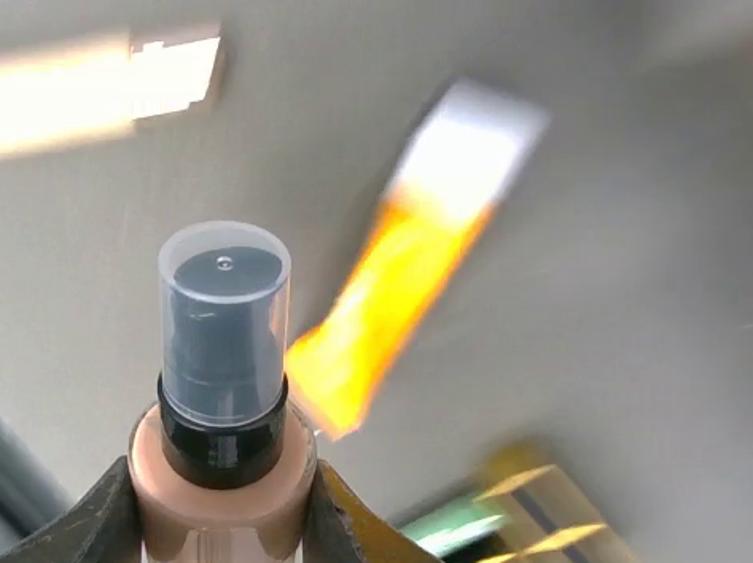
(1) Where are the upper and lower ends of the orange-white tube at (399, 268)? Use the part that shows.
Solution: (509, 92) and (305, 420)
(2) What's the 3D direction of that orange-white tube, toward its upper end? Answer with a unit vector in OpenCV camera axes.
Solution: (0.50, -0.84, -0.18)
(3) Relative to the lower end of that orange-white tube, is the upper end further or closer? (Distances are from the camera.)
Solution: closer
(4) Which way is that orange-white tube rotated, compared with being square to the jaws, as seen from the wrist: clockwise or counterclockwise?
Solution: clockwise
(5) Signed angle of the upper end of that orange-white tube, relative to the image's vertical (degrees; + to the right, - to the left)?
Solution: 32
